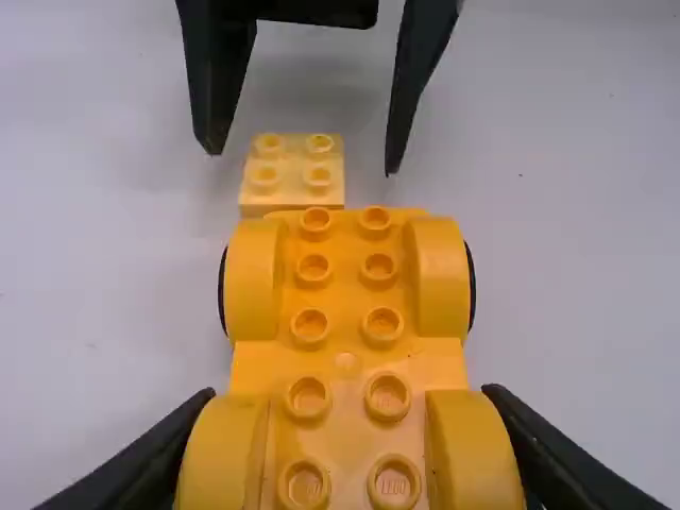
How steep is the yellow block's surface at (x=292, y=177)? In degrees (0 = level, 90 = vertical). 4 degrees.
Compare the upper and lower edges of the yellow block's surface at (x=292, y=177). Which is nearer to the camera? Lower.
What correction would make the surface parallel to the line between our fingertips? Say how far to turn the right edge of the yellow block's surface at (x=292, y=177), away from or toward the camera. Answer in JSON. {"turn": "away", "degrees": 1}
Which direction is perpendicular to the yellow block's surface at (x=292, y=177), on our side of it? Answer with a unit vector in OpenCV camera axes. (-0.05, -0.62, -0.78)
